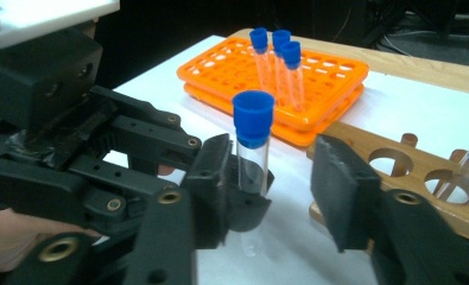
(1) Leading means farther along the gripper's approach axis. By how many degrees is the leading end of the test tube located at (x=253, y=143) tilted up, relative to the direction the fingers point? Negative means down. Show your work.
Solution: Ends: lower (x=253, y=195); upper (x=252, y=90)
Axis, upper to lower (right, down, forward): x=0.05, y=0.80, z=0.60
Fingers: x=0.04, y=-0.31, z=0.95
Result: -71
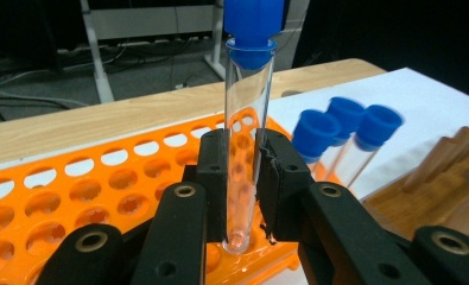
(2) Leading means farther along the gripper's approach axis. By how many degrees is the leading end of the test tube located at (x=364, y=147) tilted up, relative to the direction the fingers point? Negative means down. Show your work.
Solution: Ends: lower (x=339, y=182); upper (x=390, y=109)
Axis, upper to lower (right, down, forward): x=-0.09, y=0.67, z=0.74
Fingers: x=-0.06, y=-0.30, z=0.95
Result: -60
